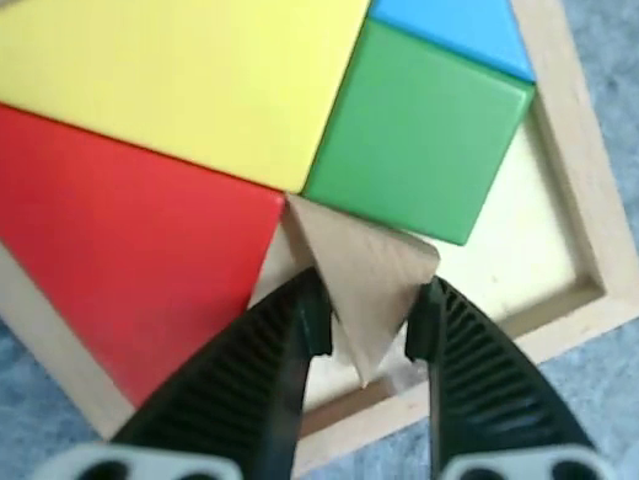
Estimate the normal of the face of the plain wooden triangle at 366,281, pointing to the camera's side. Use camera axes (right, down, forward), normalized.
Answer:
[0.04, 0.43, -0.90]
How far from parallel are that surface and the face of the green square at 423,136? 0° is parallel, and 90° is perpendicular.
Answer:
2 degrees.
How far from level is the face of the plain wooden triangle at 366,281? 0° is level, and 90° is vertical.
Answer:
3 degrees.
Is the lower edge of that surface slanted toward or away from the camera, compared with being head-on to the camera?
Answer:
Away.
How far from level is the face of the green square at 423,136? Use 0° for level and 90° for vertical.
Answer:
4 degrees.
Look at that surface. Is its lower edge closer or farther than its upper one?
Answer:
Farther.
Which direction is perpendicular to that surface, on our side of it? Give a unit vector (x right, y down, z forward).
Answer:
[0.03, 0.39, -0.92]
